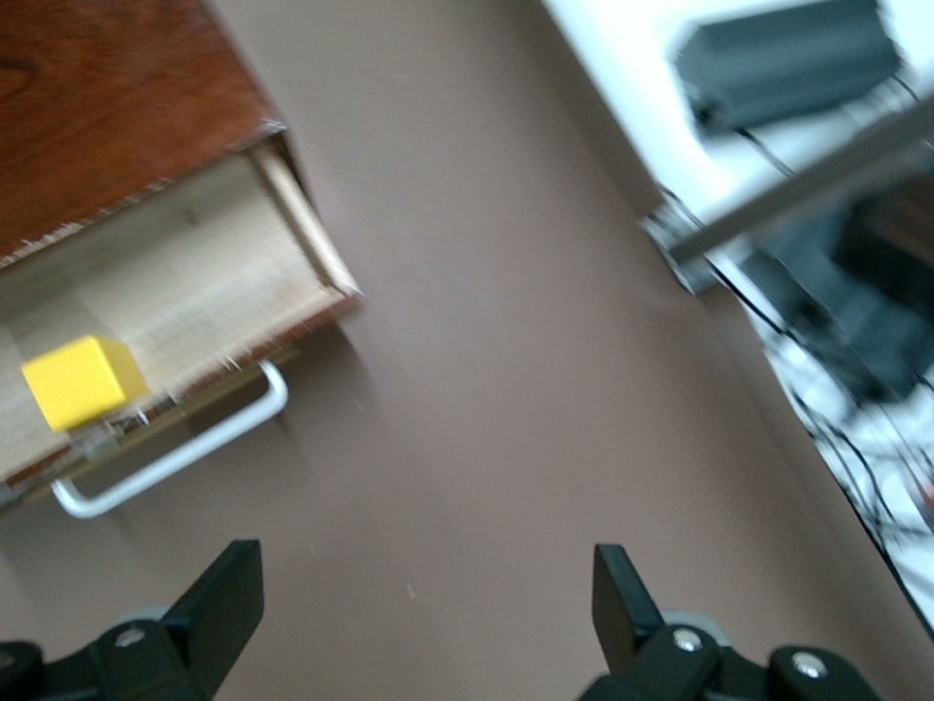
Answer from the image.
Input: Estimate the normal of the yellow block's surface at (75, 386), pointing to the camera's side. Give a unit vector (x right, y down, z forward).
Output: x=0.17, y=-0.28, z=-0.95
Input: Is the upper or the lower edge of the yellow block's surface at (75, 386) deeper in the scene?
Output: The upper edge
